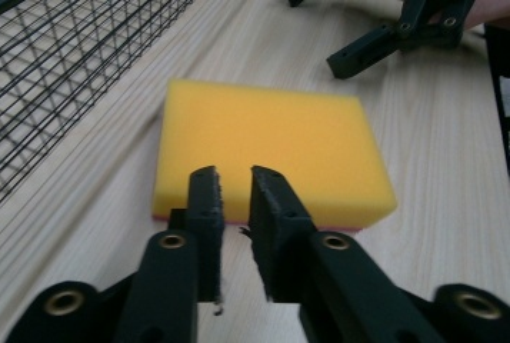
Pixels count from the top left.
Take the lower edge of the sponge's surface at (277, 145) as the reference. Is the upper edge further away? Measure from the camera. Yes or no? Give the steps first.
Normal (right, down, forward): x=0.26, y=-0.50, z=-0.82
Result: Yes
